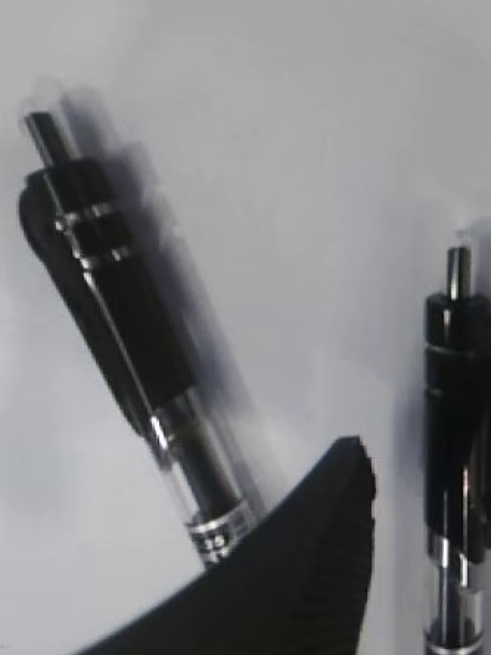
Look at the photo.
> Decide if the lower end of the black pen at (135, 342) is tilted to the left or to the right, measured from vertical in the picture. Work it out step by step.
Ends: lower (237, 550); upper (23, 116)
Result: Right.
